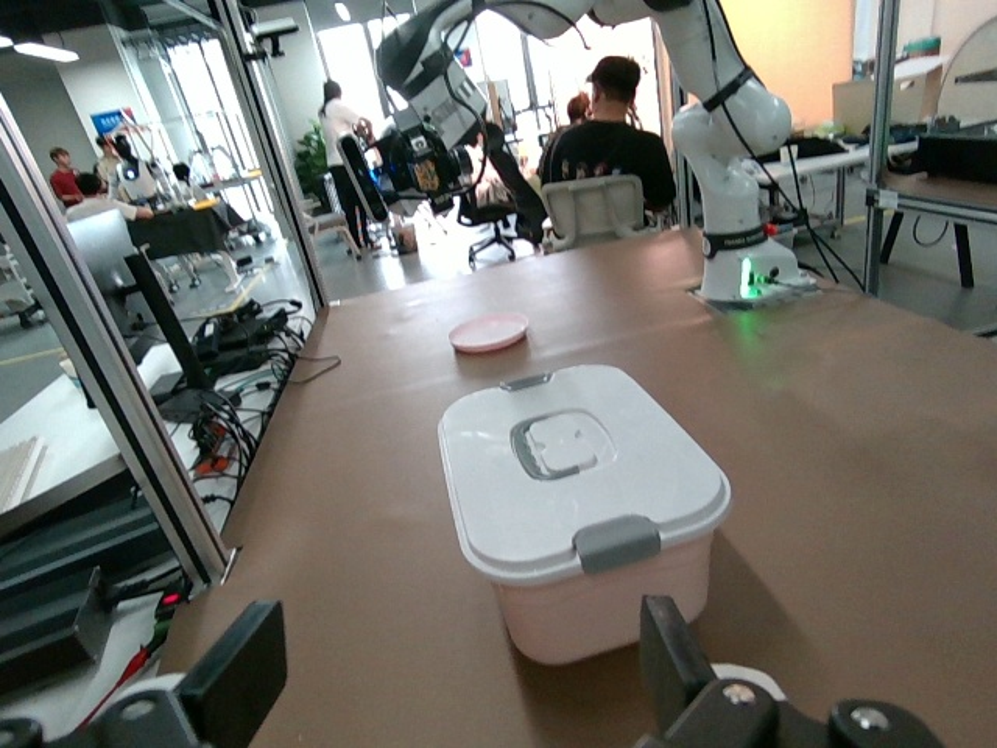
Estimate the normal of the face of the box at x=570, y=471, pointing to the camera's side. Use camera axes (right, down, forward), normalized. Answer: x=-0.19, y=-0.89, z=-0.41
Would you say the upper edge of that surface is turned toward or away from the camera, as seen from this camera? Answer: Away
